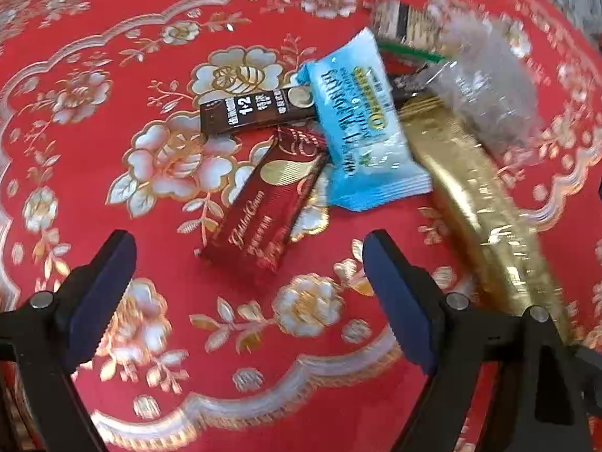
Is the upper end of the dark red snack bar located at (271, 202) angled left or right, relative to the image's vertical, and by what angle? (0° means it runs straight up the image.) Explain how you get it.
Ends: upper (306, 127); lower (234, 275)
Result: Right by 26 degrees.

